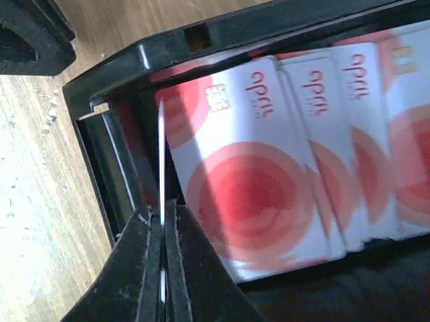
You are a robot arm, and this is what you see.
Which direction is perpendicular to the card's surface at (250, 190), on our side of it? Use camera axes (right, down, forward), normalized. x=0.00, y=0.21, z=-0.98
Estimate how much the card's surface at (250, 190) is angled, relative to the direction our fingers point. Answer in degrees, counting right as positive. -8
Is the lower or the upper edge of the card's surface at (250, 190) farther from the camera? Lower.
